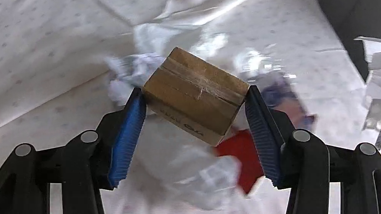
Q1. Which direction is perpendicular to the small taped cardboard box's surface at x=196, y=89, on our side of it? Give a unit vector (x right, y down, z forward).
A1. x=0.07, y=-0.29, z=-0.96

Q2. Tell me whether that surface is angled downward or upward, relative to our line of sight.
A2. upward

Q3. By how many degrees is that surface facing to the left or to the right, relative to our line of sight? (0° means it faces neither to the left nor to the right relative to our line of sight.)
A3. 6 degrees to the right

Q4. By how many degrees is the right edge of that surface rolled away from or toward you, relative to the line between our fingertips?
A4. 4 degrees away from me

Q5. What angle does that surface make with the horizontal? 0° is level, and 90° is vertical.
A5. 16 degrees

